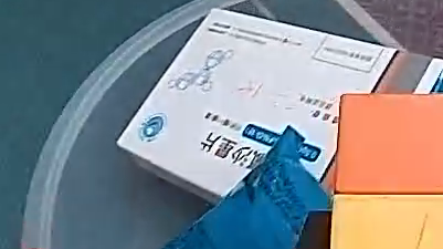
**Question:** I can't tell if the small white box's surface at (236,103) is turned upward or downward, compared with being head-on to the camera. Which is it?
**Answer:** Upward

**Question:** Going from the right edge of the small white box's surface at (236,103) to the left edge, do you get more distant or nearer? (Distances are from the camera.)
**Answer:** More distant

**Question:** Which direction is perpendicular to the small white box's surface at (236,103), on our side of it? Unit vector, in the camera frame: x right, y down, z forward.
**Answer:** [-0.49, -0.54, -0.68]

